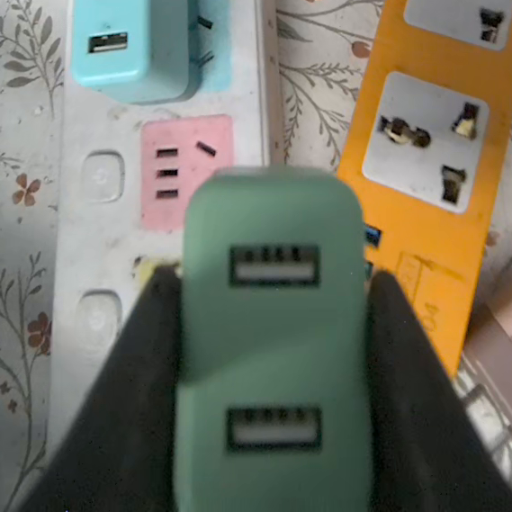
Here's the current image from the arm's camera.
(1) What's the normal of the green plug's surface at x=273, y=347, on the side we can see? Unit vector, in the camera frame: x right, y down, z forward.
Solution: x=-0.04, y=0.17, z=-0.99
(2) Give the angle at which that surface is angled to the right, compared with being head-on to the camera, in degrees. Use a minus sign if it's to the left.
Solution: -1
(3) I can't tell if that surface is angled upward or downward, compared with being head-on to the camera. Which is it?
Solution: Downward.
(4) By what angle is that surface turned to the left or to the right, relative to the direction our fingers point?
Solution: 0 deg.
